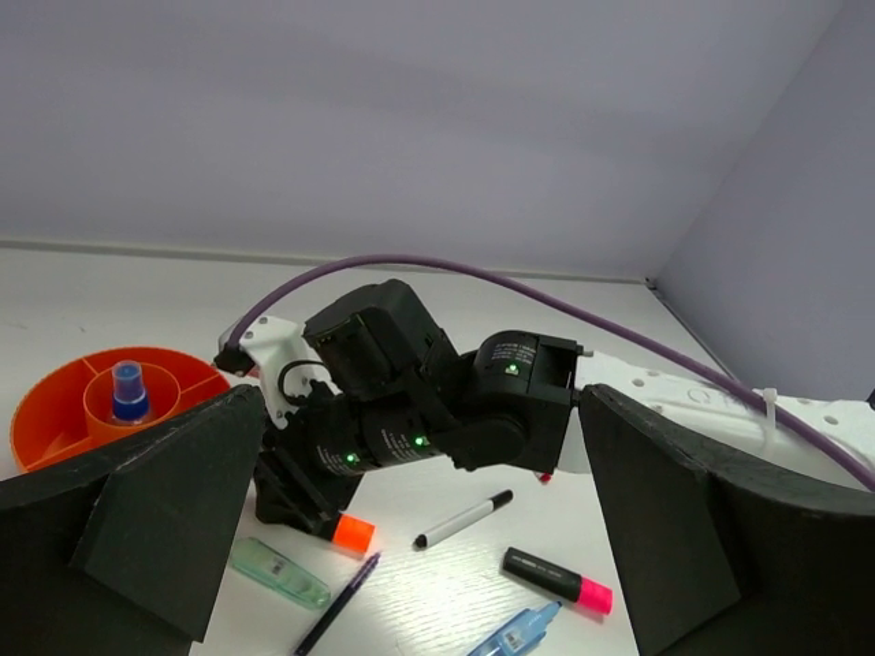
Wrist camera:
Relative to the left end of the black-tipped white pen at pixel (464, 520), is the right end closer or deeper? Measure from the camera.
deeper
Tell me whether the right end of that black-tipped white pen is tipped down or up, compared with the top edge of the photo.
up
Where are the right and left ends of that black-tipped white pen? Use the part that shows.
(512, 493) and (414, 547)
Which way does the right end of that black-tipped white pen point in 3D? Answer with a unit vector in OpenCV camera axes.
[0.78, -0.20, 0.60]
